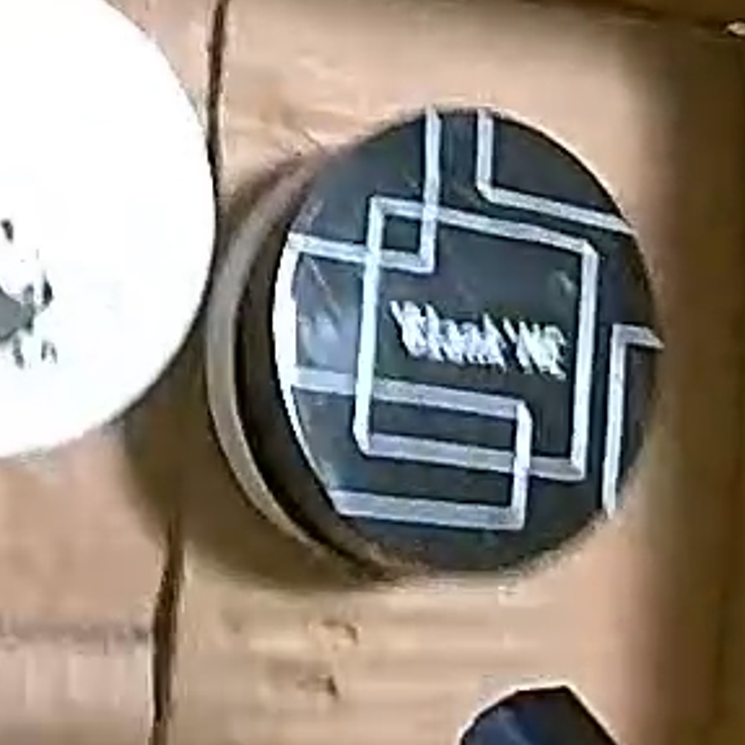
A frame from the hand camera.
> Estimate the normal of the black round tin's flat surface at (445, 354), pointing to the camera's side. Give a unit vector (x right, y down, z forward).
[0.46, -0.09, -0.88]
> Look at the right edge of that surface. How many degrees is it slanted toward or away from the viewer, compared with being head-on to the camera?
away from the viewer by 30°
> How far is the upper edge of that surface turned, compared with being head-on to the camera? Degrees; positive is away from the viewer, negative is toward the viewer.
6
